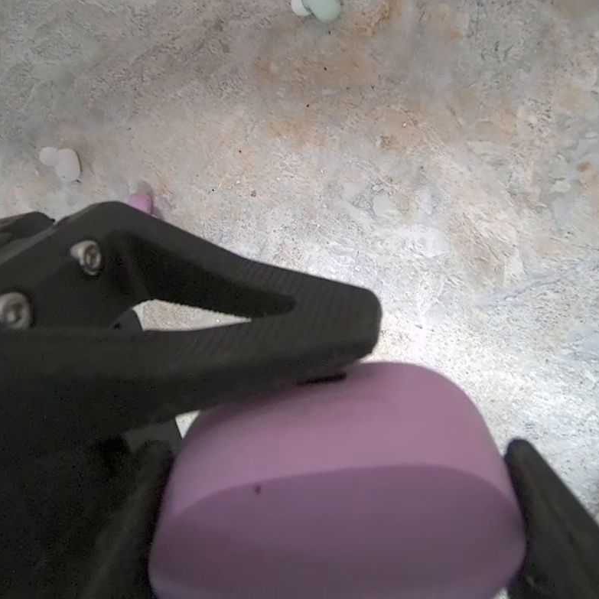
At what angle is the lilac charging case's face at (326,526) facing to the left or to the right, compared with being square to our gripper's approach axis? 0 deg
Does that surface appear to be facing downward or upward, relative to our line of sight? Down
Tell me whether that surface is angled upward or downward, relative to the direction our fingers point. Up
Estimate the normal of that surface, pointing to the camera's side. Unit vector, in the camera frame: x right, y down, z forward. (-0.03, 0.48, -0.87)
